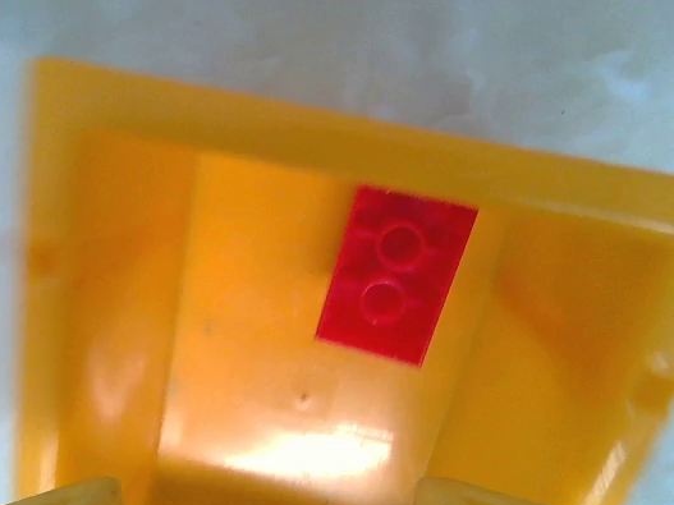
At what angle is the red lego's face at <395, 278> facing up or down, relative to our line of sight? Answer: Down by 13°.
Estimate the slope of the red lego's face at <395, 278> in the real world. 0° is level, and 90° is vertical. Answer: 3°.
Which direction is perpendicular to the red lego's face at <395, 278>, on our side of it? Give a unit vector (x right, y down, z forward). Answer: (-0.05, 0.18, -0.98)
